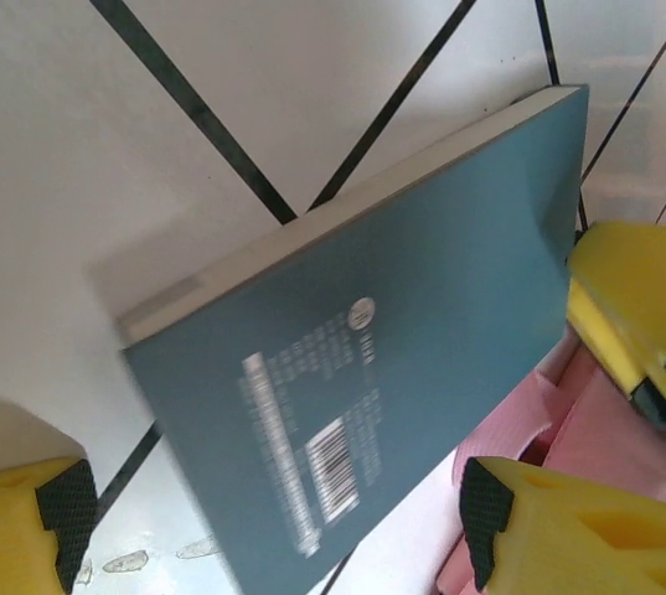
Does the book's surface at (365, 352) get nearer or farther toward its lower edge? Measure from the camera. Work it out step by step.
Normal (right, down, forward): [0.68, 0.29, -0.67]
Result: Farther.
